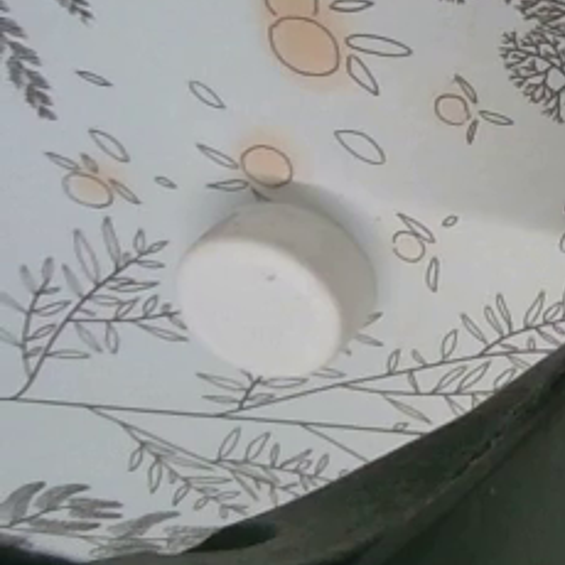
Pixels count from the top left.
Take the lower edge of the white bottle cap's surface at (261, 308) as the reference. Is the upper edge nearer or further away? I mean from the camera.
nearer
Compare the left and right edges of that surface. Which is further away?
the left edge
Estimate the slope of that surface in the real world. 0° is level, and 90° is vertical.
2 degrees
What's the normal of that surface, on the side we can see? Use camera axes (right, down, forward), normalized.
(-0.44, 0.49, -0.75)
